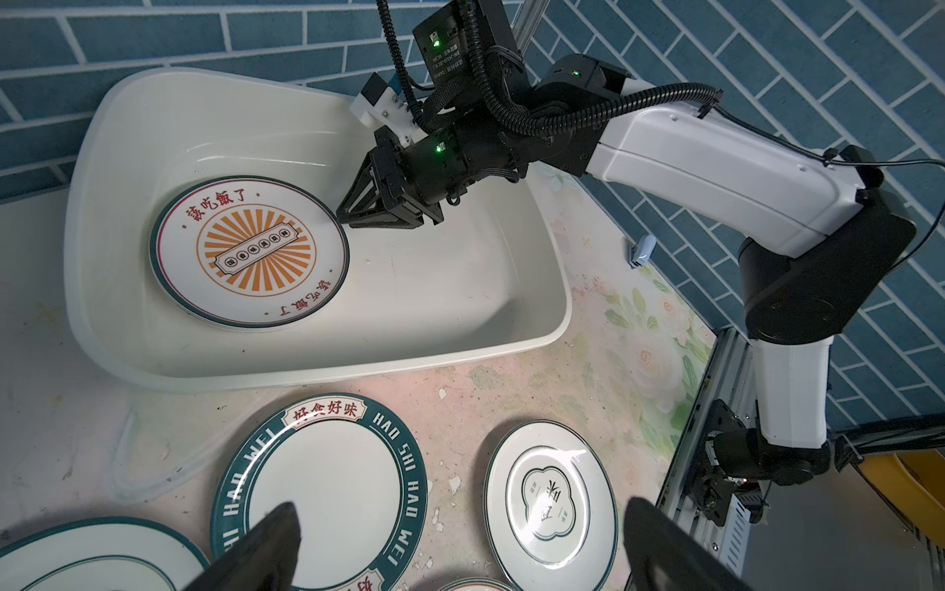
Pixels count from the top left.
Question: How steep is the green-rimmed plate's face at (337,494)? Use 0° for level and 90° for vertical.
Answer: 1 deg

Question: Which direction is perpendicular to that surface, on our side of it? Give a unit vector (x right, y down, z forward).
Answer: x=0.42, y=-0.46, z=-0.78

